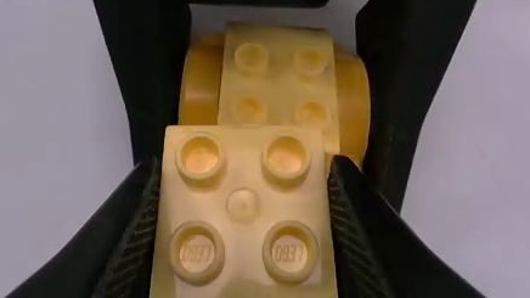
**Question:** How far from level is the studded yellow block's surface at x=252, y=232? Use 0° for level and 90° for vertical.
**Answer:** 9 deg.

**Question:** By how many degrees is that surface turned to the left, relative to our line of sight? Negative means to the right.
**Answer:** 2

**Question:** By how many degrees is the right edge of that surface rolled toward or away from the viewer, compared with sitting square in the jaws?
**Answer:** 2 deg toward the viewer.

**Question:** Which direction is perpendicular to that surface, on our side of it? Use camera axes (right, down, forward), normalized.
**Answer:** x=-0.01, y=-0.27, z=-0.96

